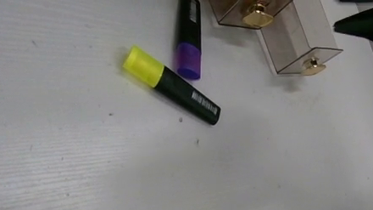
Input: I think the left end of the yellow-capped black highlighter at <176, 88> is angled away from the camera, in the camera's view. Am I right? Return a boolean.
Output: false
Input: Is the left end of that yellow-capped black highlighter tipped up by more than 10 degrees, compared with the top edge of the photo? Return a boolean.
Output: true
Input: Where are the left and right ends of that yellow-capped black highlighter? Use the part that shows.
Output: <127, 56> and <220, 117>
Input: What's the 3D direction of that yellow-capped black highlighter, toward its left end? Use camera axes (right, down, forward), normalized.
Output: (-0.80, -0.49, -0.34)
